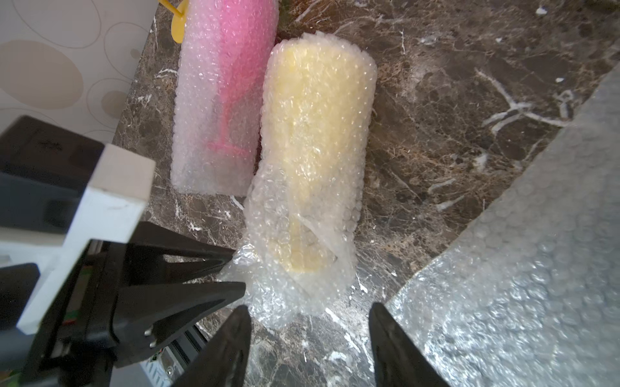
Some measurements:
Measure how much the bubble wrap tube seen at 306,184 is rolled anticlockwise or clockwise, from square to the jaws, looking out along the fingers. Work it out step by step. Ends: upper 327,33; lower 287,329
Axis, lower to upper (right, down, forward): (0.14, -0.99, -0.05)
Fingers: (0.00, -0.45, 0.89)
Result: clockwise by 9°
